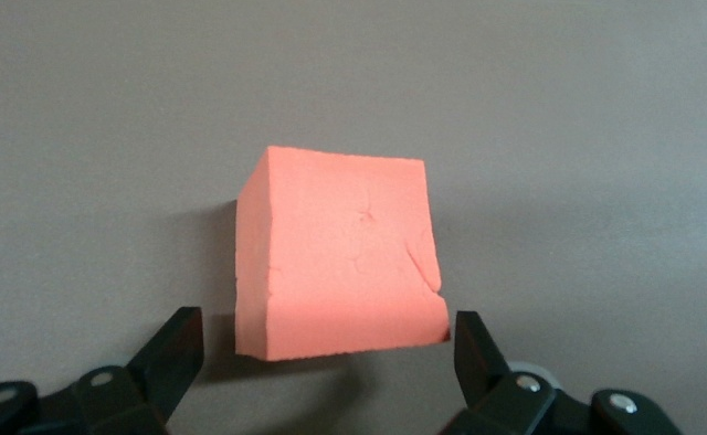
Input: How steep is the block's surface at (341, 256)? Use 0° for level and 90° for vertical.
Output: 1°.
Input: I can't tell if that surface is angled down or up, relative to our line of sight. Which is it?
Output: Up.
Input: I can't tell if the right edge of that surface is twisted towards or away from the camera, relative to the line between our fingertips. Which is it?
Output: Away.
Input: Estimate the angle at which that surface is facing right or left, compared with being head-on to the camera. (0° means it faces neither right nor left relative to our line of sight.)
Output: 20° right.
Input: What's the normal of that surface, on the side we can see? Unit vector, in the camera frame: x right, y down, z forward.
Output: (0.36, -0.26, -0.90)
